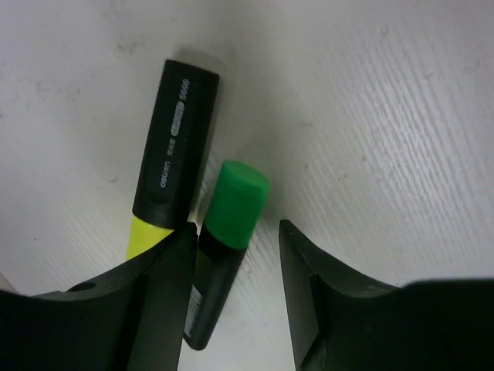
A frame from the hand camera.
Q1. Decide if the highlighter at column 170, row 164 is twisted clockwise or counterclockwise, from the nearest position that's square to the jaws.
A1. clockwise

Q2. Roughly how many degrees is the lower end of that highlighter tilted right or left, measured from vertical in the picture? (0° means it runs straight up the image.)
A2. 13 degrees left

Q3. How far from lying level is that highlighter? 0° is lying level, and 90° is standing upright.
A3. 10 degrees

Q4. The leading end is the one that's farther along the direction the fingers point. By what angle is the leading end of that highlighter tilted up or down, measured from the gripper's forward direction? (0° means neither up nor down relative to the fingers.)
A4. 53 degrees up

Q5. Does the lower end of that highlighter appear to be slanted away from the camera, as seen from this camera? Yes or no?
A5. yes

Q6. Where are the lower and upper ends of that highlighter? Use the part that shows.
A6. column 147, row 262 and column 193, row 66

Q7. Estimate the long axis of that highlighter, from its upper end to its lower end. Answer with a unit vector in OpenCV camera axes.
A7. [-0.28, 0.94, 0.22]

